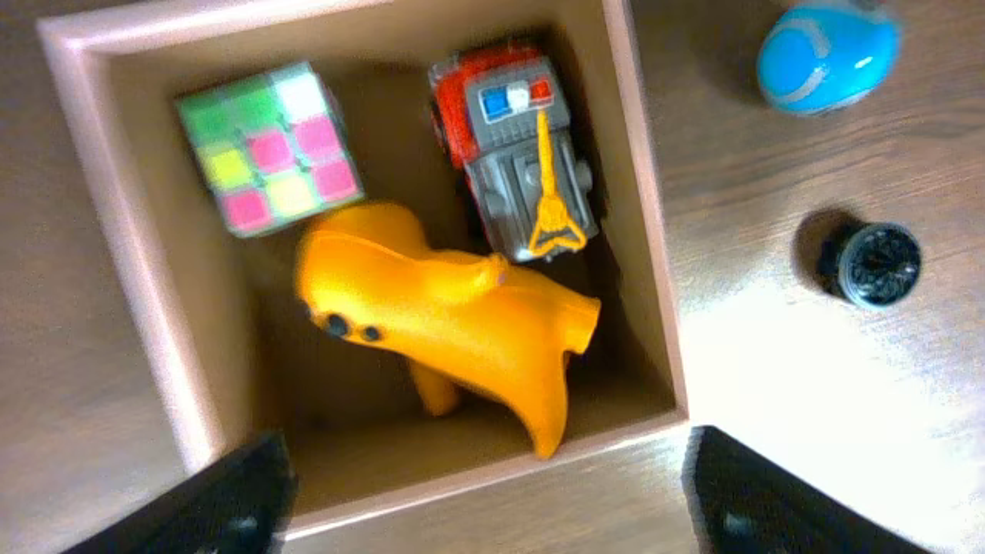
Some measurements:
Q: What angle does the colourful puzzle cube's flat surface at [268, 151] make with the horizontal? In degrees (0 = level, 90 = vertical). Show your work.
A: Normal (right, down, forward): [0.12, 0.09, -0.99]
Up: [0.11, 0.11, -0.99]
Result: 1 degree
